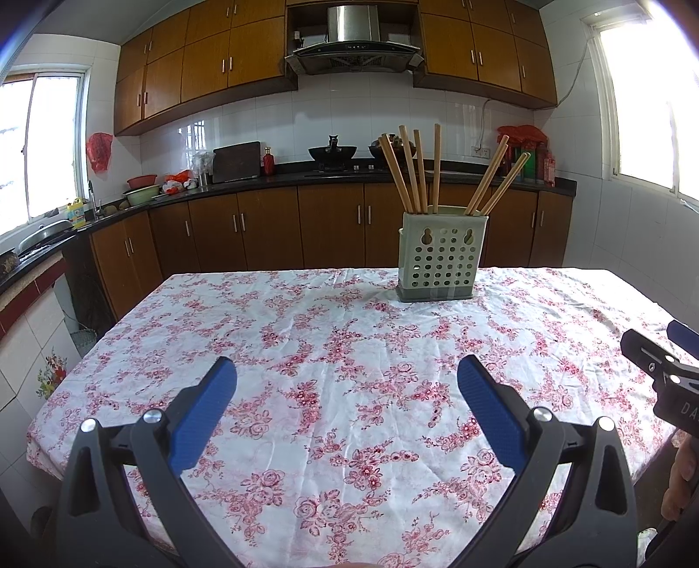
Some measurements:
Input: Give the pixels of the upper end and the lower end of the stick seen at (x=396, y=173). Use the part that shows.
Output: (x=381, y=134) and (x=410, y=213)
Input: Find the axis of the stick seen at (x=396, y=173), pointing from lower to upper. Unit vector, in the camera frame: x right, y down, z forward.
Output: (-0.39, -0.67, -0.63)
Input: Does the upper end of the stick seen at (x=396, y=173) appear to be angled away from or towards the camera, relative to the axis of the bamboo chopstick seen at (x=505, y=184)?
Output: towards
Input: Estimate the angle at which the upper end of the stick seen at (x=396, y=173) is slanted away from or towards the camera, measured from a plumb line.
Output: towards by 21 degrees
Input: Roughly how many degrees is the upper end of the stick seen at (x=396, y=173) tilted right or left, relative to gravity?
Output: left by 19 degrees
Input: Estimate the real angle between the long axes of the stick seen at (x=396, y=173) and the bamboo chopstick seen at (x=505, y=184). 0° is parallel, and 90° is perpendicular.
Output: 47 degrees
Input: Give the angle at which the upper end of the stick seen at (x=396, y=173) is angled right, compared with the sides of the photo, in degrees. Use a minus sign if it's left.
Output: -20
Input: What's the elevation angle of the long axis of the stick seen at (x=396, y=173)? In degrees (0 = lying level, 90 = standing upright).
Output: 62 degrees
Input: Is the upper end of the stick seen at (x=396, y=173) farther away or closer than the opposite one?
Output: closer
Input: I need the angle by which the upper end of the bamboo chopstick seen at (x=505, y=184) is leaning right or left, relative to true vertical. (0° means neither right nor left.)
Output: right by 31 degrees
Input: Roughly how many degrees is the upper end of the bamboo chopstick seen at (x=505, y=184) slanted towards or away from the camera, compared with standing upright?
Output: 0 degrees
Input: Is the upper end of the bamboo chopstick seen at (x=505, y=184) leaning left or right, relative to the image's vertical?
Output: right
